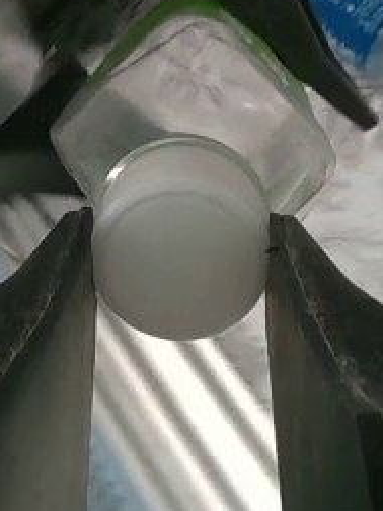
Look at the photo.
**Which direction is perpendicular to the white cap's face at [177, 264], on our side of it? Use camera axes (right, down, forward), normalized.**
[0.09, 0.38, -0.92]

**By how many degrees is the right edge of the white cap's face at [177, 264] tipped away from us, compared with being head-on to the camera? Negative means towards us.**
5

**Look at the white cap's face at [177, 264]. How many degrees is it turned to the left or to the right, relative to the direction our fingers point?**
right by 7 degrees

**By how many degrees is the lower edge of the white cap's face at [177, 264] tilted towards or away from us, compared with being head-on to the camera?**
away by 23 degrees

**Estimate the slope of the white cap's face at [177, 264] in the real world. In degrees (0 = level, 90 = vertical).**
44 degrees

